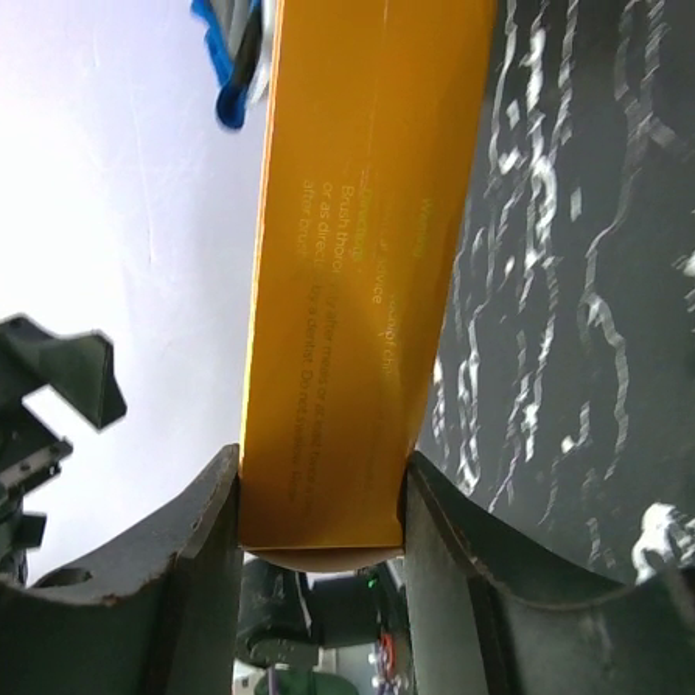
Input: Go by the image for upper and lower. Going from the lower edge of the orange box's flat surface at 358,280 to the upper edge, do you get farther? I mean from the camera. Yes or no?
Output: No.
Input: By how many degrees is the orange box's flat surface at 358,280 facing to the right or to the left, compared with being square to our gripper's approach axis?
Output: Right by 7°.
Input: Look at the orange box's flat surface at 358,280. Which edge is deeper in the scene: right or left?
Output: Right.
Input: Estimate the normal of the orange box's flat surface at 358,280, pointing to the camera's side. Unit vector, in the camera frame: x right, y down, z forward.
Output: x=0.13, y=0.27, z=-0.95
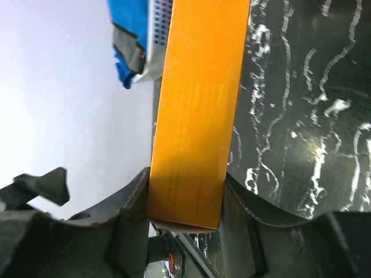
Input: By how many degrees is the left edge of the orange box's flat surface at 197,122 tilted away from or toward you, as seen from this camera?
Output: 0°.
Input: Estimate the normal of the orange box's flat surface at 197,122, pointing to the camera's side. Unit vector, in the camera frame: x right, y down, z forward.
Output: x=-0.06, y=-0.02, z=-1.00
